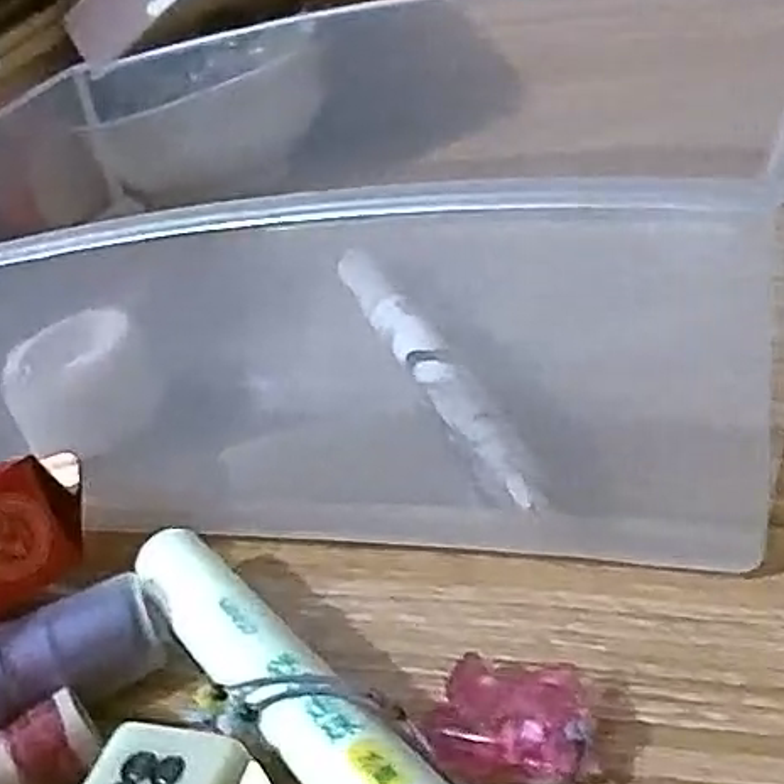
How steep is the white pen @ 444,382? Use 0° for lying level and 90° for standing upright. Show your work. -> Ends: upper 345,252; lower 543,514
Axis, lower to upper (right, down, forward): x=-0.58, y=-0.73, z=-0.35
Up: x=-0.26, y=-0.83, z=-0.50
Result: 69 deg
